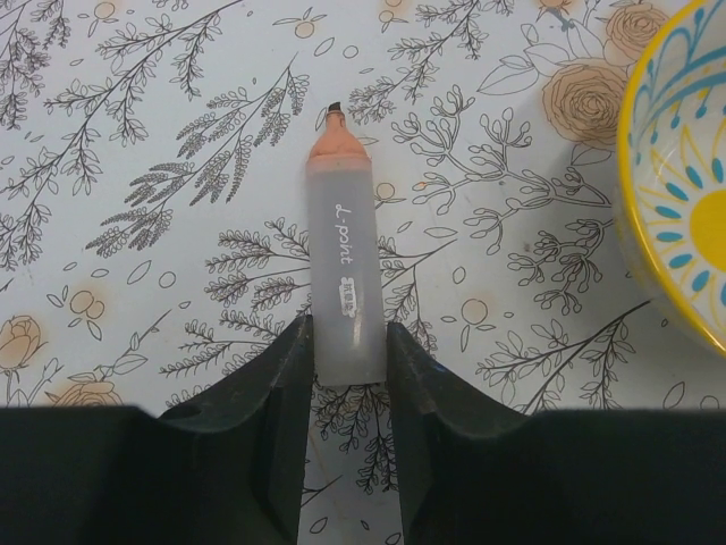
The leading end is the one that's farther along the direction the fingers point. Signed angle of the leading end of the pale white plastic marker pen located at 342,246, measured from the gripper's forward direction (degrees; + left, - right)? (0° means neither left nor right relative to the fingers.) 4
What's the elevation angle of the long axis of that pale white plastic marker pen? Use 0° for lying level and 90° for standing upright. 9 deg.
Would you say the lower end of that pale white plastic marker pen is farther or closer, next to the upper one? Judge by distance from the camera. Closer.
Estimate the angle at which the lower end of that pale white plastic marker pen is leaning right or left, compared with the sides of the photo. 3 deg right.
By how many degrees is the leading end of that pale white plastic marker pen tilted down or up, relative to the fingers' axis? 35 deg up.
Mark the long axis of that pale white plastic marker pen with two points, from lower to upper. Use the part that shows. 349,384 and 335,103
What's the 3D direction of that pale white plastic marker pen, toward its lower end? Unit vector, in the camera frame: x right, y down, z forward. x=0.05, y=0.99, z=-0.09
